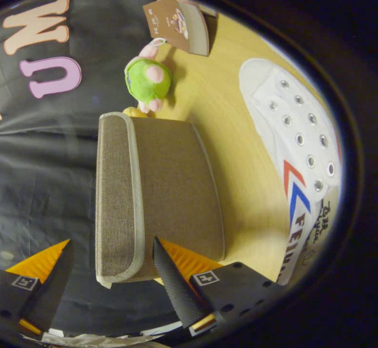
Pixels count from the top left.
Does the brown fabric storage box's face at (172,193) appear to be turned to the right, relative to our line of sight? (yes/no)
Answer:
Yes.
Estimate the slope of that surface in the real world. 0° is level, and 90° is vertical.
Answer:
85 deg.
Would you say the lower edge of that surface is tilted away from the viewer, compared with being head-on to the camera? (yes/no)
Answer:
No.
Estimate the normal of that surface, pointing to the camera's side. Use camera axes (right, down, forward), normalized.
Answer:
(0.56, -0.42, -0.72)
